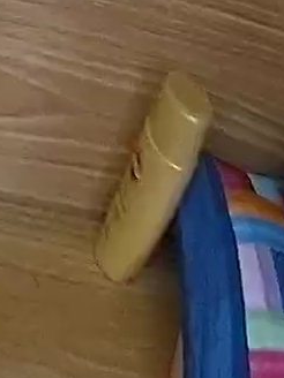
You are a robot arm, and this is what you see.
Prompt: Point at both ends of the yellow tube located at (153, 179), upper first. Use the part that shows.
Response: (192, 76) and (107, 279)

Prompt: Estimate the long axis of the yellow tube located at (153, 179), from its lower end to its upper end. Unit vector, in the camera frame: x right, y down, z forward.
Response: (0.35, -0.77, -0.54)

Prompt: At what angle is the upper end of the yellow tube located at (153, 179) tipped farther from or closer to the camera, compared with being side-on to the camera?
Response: closer to the camera by 32 degrees

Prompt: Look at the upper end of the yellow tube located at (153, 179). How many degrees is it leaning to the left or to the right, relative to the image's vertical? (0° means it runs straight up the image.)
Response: to the right by 23 degrees

